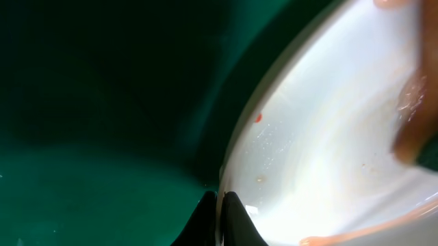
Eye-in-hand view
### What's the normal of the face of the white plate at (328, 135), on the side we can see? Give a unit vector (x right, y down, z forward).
[0.24, 0.43, -0.87]

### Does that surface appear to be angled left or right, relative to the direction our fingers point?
right

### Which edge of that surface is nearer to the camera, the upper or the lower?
upper

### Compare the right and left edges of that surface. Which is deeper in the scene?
right

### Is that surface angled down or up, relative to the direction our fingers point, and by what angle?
0°

